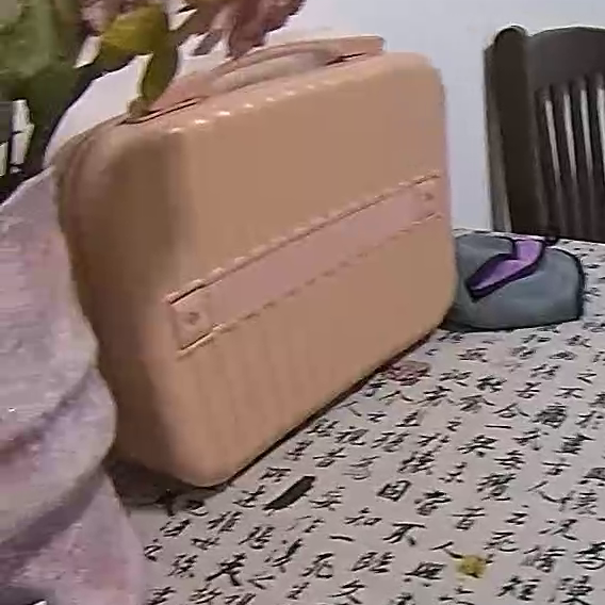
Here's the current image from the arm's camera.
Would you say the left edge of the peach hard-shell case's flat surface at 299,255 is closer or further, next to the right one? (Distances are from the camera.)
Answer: Closer
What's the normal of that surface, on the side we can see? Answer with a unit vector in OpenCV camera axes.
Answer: (0.66, 0.13, -0.74)
